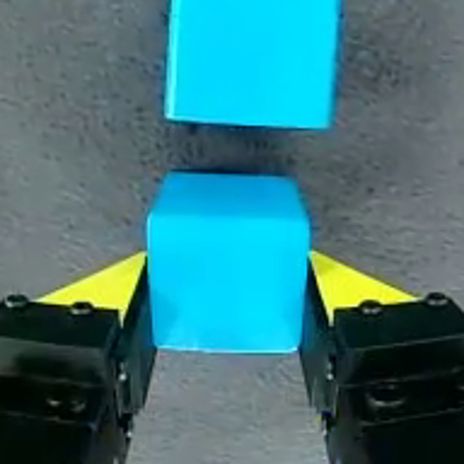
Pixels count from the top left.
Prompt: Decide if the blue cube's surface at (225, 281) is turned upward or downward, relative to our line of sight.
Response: Down

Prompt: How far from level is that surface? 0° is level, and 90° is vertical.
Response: 1 degree

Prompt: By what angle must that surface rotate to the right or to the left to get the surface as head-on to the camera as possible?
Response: Turn it left by 2 degrees

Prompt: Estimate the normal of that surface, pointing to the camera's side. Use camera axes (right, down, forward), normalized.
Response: x=0.04, y=0.33, z=-0.94

